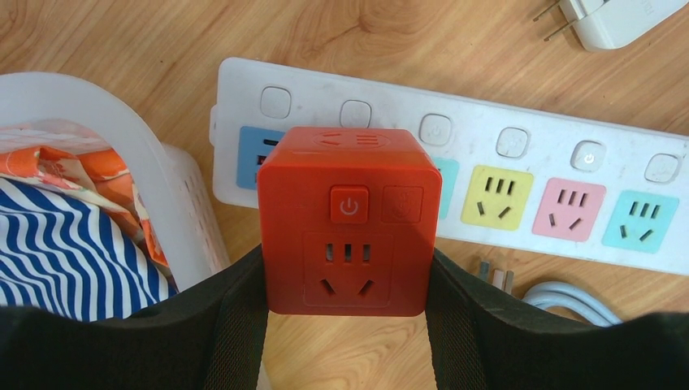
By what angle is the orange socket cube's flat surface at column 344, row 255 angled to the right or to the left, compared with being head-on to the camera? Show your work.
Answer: Normal (right, down, forward): [0.00, 0.31, -0.95]
Result: 0°.
